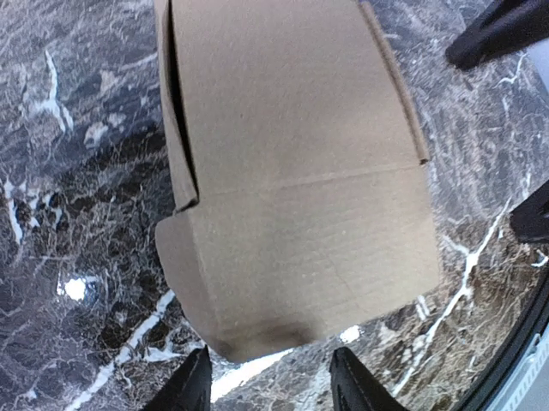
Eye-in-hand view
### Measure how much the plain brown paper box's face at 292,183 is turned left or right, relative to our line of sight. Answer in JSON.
{"direction": "right", "degrees": 19}

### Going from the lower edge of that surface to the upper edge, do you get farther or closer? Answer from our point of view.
Farther.

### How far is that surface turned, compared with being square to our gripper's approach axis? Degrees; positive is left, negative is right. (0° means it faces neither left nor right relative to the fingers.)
-17

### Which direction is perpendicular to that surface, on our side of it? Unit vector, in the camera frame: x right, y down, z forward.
x=0.27, y=-0.10, z=-0.96

